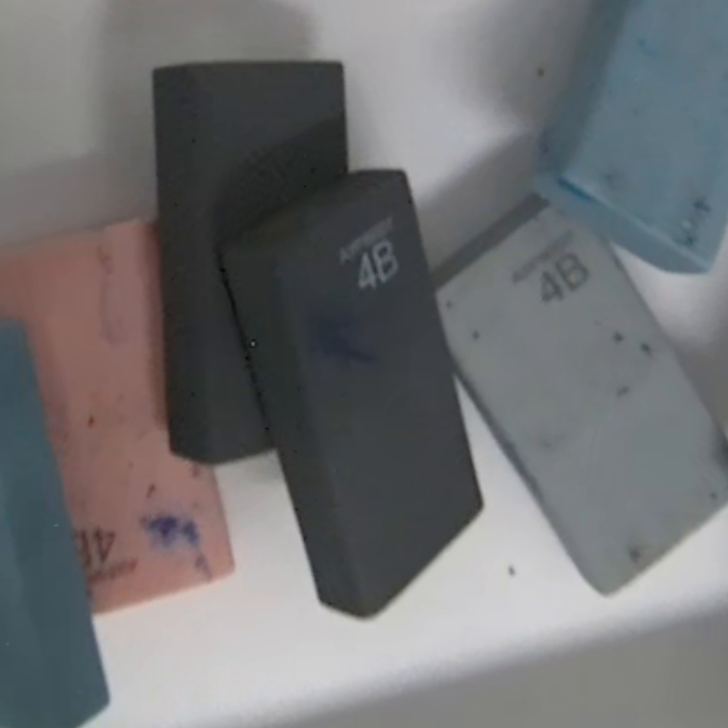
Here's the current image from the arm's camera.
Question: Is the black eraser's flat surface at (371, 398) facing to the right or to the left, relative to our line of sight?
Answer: to the right

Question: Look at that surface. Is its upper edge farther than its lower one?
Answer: no

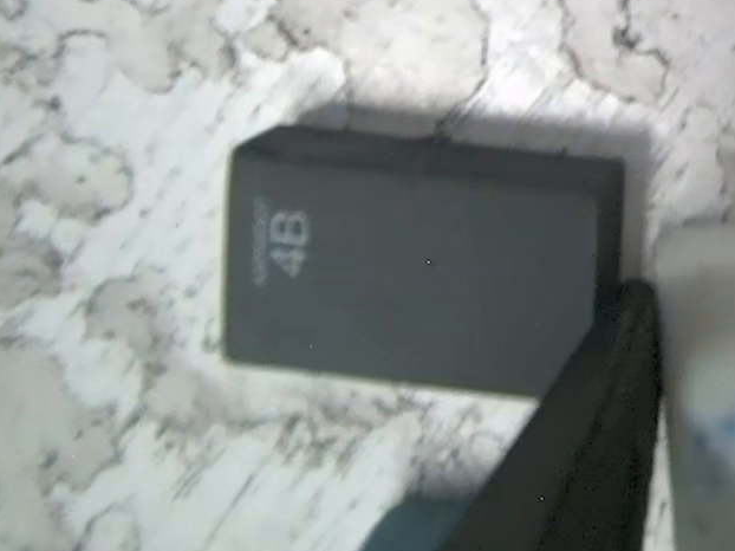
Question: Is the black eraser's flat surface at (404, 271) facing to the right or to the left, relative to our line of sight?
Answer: to the left

